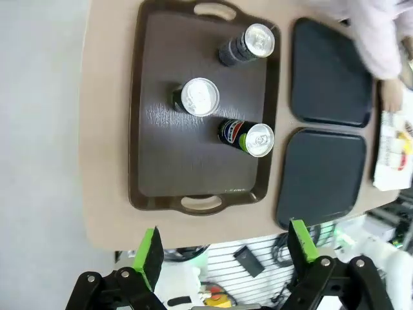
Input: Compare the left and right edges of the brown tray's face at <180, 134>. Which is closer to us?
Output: the left edge
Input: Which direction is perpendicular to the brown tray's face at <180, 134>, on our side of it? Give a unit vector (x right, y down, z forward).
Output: x=0.31, y=0.22, z=-0.93
